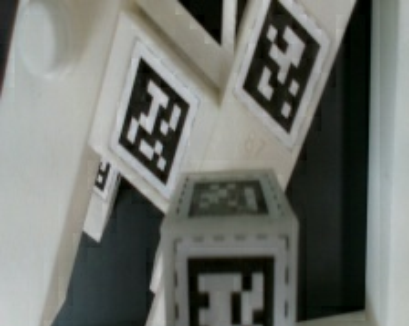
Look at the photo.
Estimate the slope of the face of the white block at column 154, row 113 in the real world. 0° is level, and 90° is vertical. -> 2 degrees
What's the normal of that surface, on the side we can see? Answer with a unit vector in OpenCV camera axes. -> (0.02, 0.21, -0.98)
